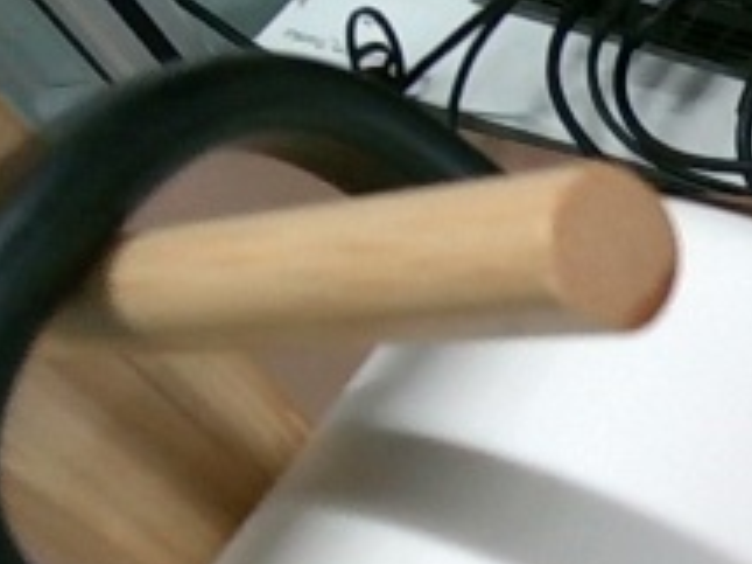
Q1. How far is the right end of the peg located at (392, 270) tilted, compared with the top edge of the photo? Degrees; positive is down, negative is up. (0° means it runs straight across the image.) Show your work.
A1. Ends: right (679, 239); left (59, 305)
Result: -6

